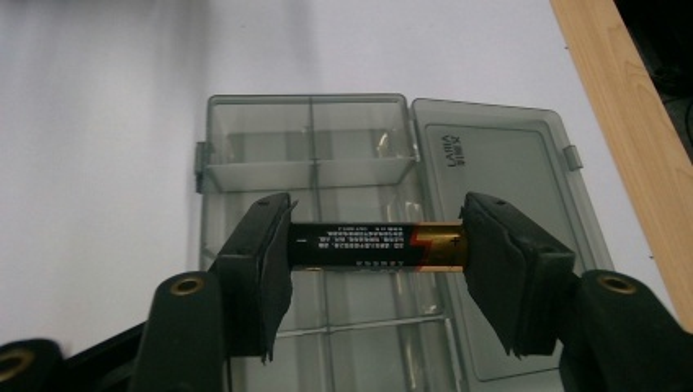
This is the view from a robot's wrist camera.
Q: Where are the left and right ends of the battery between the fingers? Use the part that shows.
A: (288, 248) and (466, 246)
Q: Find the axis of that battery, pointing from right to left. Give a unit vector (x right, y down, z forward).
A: (-1.00, 0.01, 0.02)
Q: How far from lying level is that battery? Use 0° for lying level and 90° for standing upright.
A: 8 deg
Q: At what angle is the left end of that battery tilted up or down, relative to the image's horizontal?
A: 0 deg
